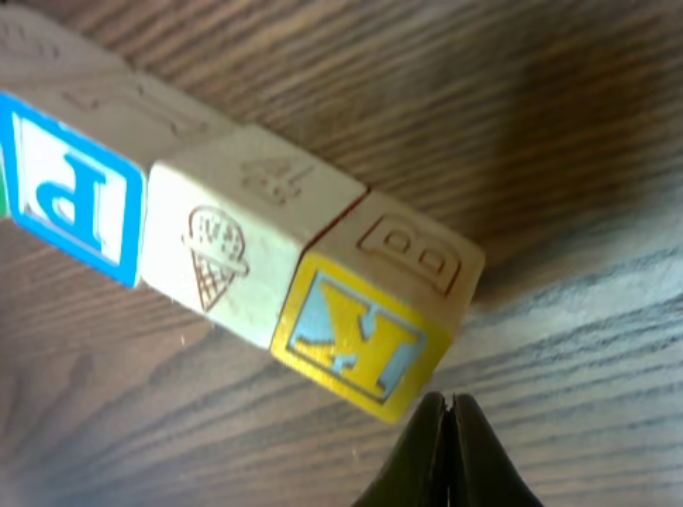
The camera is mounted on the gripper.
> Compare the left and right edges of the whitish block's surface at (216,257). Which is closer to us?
right
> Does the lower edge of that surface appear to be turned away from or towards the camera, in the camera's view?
away
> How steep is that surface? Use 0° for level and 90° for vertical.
5 deg
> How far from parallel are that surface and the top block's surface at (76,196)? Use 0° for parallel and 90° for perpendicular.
2 deg
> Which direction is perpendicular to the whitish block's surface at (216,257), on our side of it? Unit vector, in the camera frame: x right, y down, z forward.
x=-0.42, y=0.38, z=-0.82
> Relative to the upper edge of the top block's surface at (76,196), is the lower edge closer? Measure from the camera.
nope
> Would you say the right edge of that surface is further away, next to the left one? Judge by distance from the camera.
nope
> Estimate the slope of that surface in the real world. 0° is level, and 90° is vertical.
3 deg
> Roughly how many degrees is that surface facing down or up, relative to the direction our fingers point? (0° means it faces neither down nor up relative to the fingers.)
down by 1 deg
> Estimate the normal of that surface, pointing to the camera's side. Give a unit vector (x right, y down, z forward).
x=-0.44, y=0.41, z=-0.80
